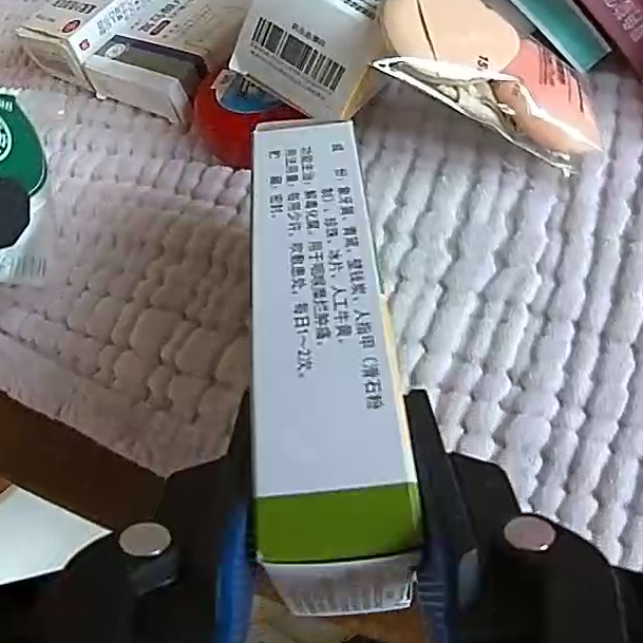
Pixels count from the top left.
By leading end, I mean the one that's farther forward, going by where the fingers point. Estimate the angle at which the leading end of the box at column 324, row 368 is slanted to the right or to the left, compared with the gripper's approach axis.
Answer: 6° to the left
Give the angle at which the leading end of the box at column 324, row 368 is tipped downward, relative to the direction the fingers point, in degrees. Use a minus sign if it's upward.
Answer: -34
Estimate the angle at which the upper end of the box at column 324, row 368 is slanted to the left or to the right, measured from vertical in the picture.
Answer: 6° to the left
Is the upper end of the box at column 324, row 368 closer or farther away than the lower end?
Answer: Farther away
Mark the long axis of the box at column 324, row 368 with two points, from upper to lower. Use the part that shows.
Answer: column 300, row 120 and column 349, row 615
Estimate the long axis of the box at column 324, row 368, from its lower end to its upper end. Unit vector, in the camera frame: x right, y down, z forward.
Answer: x=-0.08, y=-0.81, z=0.58
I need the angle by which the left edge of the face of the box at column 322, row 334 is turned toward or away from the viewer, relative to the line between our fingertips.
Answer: 3° away from the viewer
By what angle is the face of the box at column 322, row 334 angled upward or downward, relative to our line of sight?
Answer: 36° upward
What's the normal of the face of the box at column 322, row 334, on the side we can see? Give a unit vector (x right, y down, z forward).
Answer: x=-0.07, y=-0.60, z=-0.80
